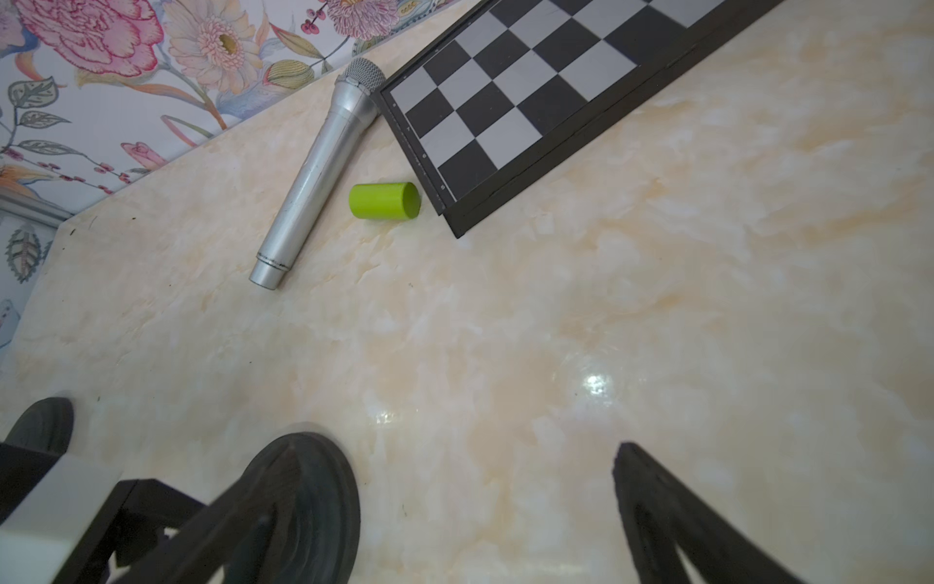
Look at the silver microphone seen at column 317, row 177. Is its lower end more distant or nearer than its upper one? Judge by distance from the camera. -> nearer
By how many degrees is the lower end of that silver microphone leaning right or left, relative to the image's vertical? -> 27° left
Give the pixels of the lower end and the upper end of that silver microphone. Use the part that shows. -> column 261, row 286 and column 375, row 64
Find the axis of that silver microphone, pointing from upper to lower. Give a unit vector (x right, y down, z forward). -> x=-0.44, y=0.90, z=-0.08
